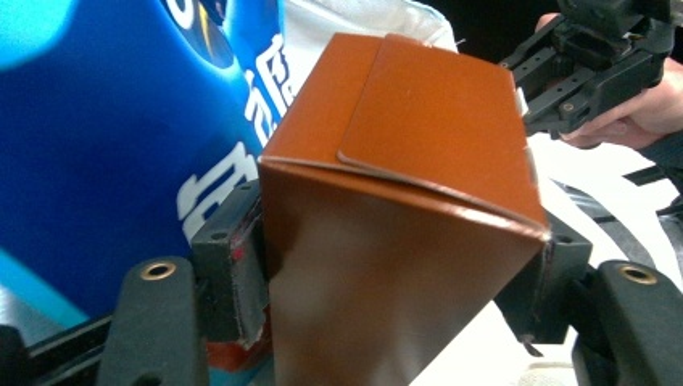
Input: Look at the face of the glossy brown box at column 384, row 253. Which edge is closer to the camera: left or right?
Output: right
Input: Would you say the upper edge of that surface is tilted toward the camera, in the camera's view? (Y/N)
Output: Y
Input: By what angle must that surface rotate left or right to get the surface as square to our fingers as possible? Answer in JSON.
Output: {"turn": "right", "degrees": 13}
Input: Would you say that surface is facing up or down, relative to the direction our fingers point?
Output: down
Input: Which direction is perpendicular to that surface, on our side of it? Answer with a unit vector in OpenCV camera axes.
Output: (-0.20, 0.64, -0.74)
